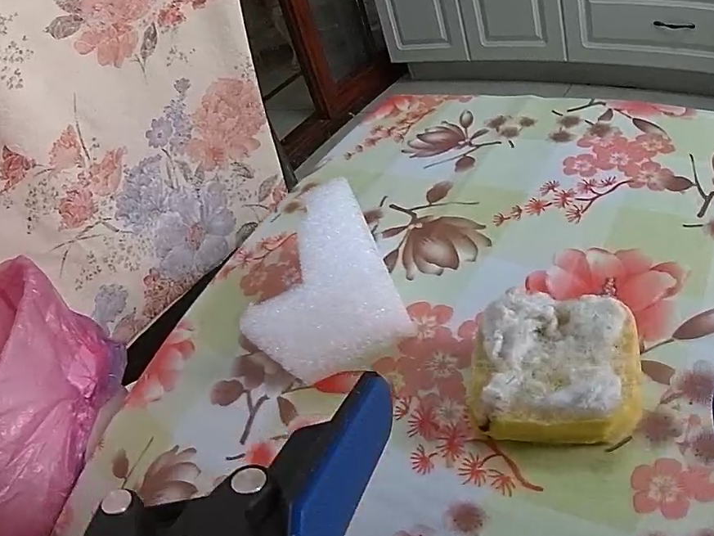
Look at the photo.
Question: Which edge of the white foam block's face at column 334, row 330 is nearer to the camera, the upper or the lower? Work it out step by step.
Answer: Normal (right, down, forward): (0.19, 0.58, -0.79)
Result: Upper

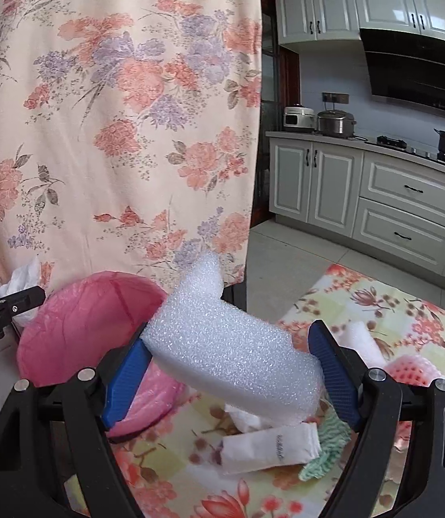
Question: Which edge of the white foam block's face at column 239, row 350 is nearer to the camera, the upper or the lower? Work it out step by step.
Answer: Normal (right, down, forward): (0.06, -0.70, -0.71)
Result: Lower

